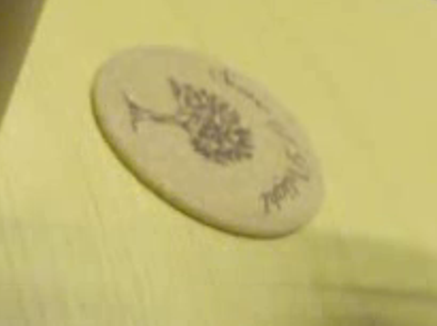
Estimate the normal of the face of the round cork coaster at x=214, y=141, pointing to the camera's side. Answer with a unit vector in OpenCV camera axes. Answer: x=0.52, y=-0.59, z=-0.62
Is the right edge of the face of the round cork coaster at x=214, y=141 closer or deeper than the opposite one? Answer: Deeper
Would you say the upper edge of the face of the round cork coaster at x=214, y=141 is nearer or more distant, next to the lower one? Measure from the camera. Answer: More distant
